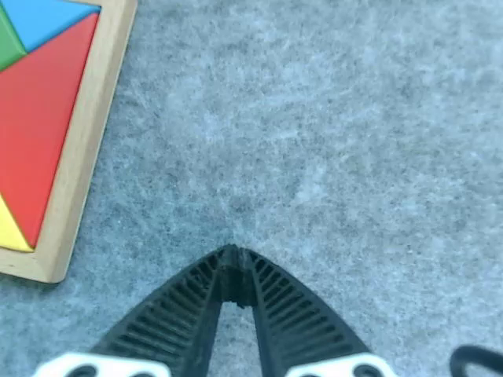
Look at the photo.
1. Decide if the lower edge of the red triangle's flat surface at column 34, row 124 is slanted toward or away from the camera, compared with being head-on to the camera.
toward the camera
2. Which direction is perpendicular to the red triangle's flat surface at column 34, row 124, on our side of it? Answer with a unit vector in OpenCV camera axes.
x=-0.04, y=-0.14, z=-0.99
